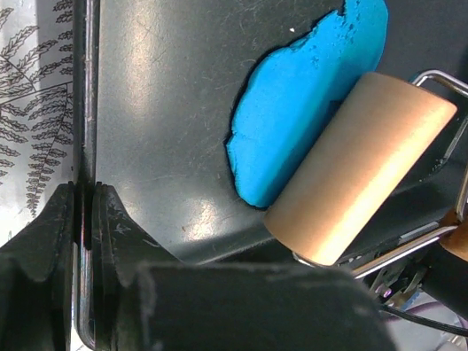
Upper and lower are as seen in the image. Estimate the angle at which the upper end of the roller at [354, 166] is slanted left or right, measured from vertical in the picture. Right by 37°
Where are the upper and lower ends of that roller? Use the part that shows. [428, 67] and [290, 252]
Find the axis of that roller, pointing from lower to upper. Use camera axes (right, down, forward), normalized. (0.51, -0.83, -0.21)
